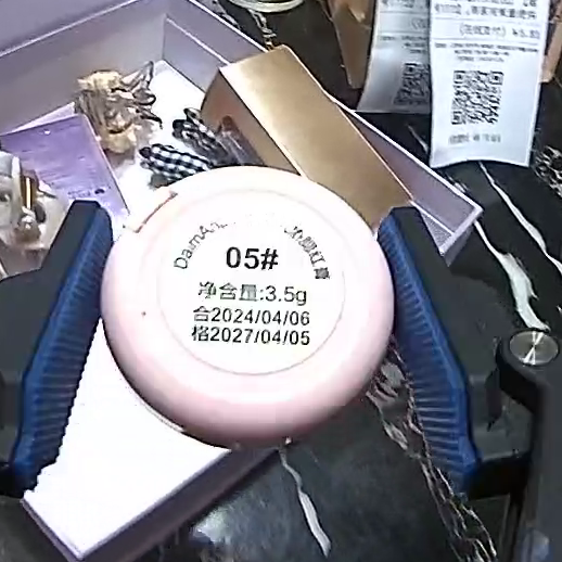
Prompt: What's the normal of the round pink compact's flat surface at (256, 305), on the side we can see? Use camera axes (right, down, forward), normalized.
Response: (0.13, -0.34, -0.93)

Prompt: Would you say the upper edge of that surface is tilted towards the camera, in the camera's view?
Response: no

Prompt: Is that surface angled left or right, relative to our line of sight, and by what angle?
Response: right by 6 degrees

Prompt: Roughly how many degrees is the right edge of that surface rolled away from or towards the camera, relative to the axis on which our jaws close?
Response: away by 3 degrees

